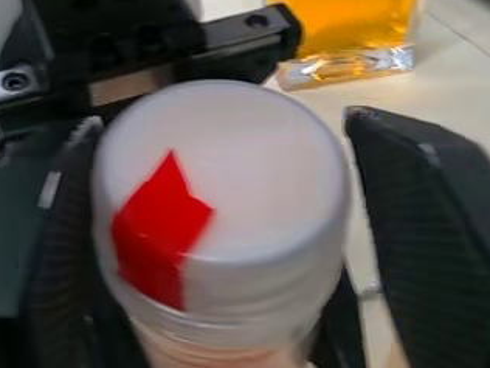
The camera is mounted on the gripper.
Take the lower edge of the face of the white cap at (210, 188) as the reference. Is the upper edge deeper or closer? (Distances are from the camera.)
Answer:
Deeper.
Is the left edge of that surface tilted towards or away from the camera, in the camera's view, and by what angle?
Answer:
Towards by 4°.
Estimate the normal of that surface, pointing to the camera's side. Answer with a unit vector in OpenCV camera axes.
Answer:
(0.10, -0.64, -0.76)
